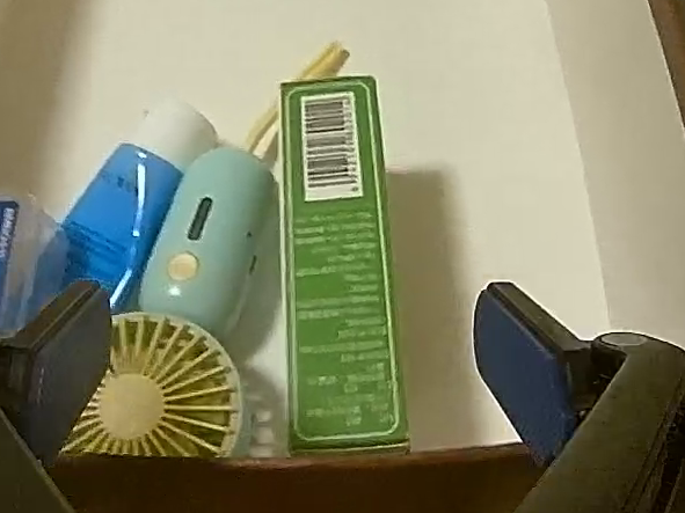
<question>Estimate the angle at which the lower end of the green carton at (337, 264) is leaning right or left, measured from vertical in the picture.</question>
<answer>2 degrees right</answer>
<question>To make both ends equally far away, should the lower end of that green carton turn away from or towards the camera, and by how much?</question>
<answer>turn it 29 degrees away from the camera</answer>
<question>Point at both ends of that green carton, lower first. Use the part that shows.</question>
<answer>(344, 453) and (328, 75)</answer>
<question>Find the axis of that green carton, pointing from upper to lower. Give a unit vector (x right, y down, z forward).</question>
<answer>x=0.04, y=0.88, z=-0.47</answer>
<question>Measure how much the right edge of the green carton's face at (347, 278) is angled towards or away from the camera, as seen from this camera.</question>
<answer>5 degrees towards the camera</answer>
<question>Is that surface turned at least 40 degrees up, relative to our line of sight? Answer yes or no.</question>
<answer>no</answer>
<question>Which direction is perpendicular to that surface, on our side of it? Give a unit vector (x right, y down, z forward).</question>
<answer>x=-0.09, y=-0.46, z=-0.88</answer>
